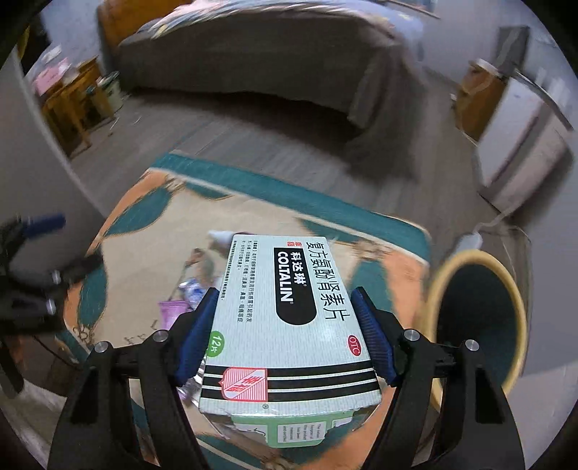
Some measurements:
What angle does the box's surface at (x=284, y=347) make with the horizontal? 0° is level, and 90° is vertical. 32°
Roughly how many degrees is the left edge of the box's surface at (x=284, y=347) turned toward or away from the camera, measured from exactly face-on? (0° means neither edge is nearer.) 4° toward
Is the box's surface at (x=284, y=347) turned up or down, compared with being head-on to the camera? Up
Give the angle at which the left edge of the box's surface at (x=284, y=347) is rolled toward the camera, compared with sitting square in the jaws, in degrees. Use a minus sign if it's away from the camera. 3
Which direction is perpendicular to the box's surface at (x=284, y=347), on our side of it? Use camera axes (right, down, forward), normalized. x=0.07, y=-0.88, z=-0.46
